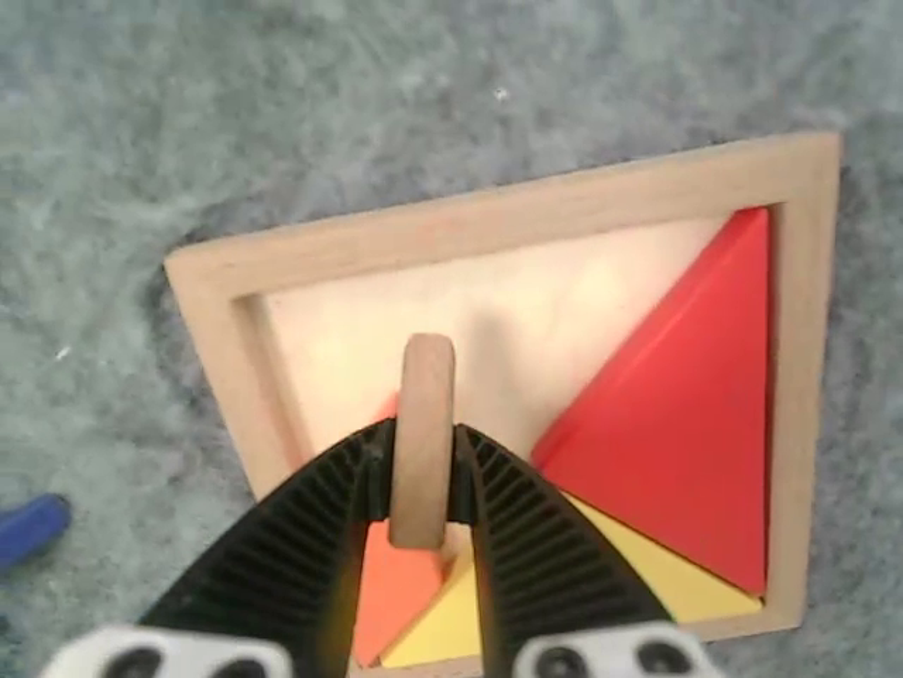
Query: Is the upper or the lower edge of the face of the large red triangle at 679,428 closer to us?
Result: upper
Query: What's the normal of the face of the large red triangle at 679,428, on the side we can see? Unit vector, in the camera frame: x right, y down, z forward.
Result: x=0.05, y=0.40, z=-0.92
